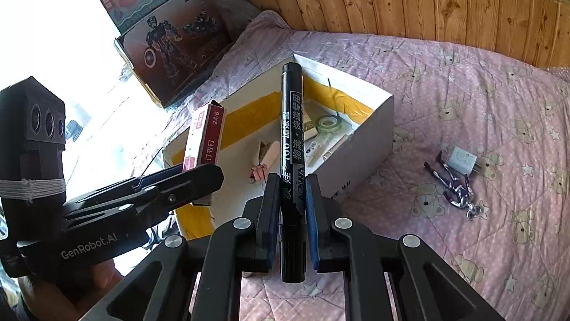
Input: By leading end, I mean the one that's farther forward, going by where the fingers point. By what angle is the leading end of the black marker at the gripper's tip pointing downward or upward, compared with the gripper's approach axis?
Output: upward by 51 degrees
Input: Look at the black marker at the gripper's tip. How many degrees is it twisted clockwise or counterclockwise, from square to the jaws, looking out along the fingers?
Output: 0 degrees
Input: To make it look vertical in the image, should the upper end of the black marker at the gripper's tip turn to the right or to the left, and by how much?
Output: 0 degrees
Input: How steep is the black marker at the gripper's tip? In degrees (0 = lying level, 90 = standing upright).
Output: 20 degrees
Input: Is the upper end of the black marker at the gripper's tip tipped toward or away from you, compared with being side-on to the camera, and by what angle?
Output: away from me by 15 degrees
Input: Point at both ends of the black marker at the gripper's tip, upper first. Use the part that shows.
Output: x=292, y=62 and x=292, y=282
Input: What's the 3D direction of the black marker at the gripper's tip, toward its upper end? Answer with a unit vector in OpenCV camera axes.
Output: [0.01, -0.97, 0.25]
